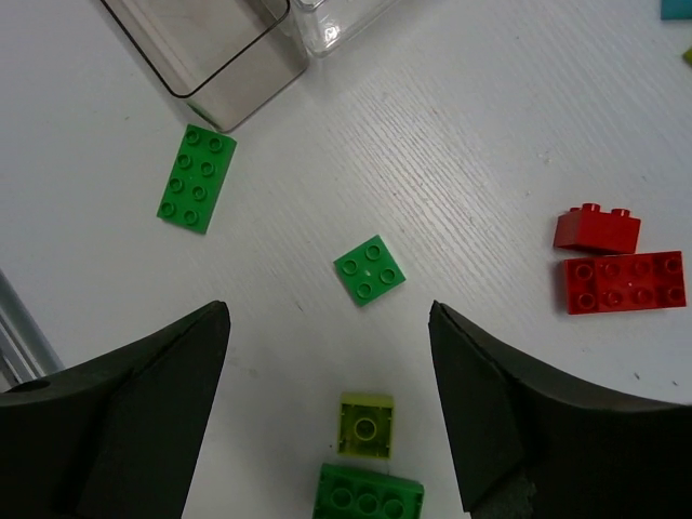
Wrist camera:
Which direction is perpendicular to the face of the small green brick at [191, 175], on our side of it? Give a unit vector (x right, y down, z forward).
x=-0.03, y=-0.01, z=-1.00
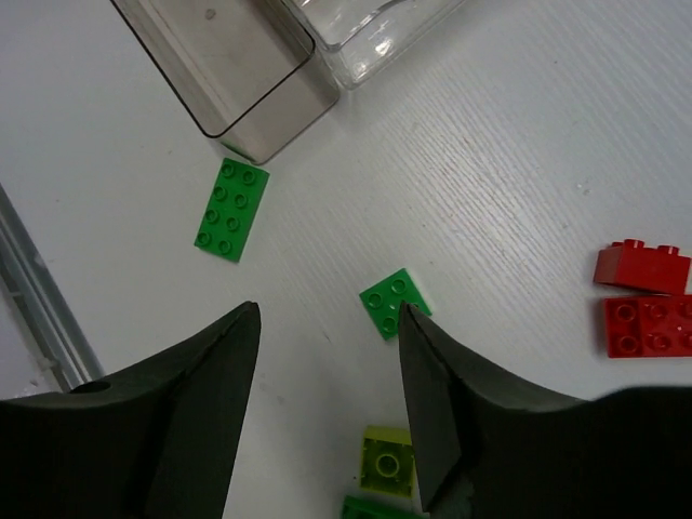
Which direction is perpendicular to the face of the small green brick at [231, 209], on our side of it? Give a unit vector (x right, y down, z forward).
x=-0.18, y=-0.03, z=-0.98
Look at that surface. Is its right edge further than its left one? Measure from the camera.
nope
